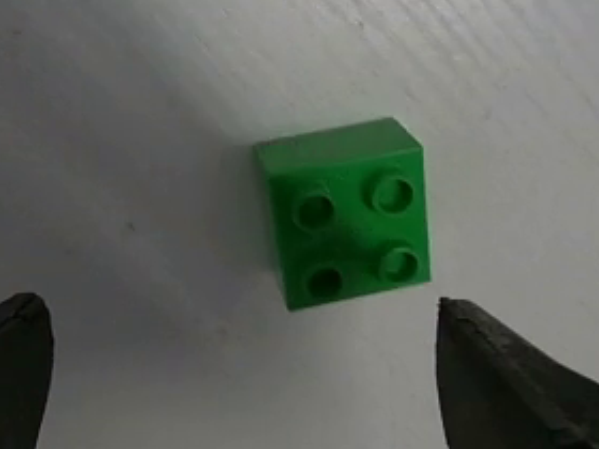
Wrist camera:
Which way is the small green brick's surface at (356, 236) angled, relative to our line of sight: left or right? Right.
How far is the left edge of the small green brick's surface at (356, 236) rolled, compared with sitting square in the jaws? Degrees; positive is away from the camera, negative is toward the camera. -11
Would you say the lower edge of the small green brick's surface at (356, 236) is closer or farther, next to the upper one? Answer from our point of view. Farther.
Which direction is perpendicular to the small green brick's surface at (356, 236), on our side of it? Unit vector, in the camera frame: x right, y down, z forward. [0.20, 0.37, -0.91]
